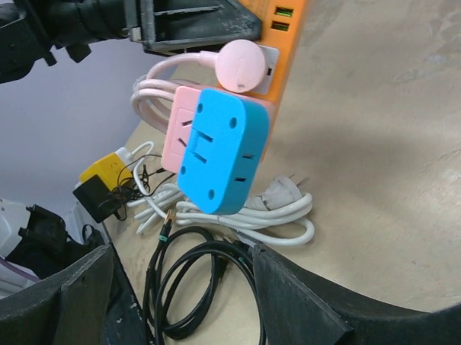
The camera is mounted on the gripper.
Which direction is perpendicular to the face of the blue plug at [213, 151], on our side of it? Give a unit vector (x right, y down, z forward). (-0.76, -0.07, -0.64)
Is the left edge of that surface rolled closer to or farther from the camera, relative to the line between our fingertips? Farther.
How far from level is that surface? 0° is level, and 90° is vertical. 24°.
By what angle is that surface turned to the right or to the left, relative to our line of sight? 53° left.
